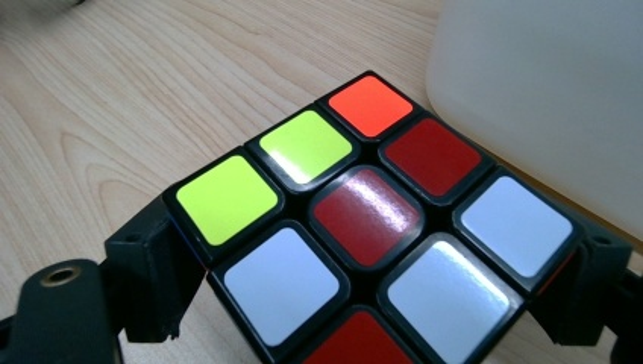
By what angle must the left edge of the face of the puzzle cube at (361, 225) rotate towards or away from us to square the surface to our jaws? Turn it towards us by 1 degree.
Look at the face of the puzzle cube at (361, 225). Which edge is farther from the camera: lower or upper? The upper edge.
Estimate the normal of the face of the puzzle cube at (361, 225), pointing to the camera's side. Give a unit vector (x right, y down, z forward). [-0.01, -0.47, -0.88]
